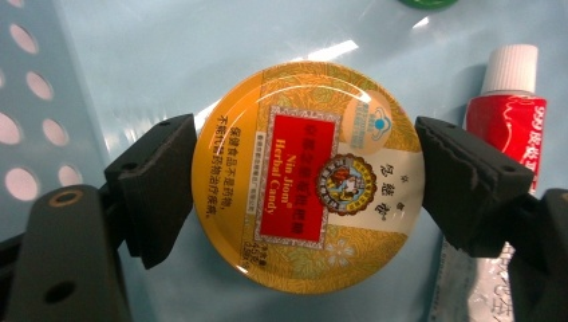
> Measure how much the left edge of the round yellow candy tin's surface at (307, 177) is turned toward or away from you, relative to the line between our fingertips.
1 degree toward
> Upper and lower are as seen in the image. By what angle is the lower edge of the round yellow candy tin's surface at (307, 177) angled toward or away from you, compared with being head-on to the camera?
4 degrees away
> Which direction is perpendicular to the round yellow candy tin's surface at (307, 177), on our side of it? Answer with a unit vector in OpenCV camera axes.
x=0.01, y=0.02, z=-1.00
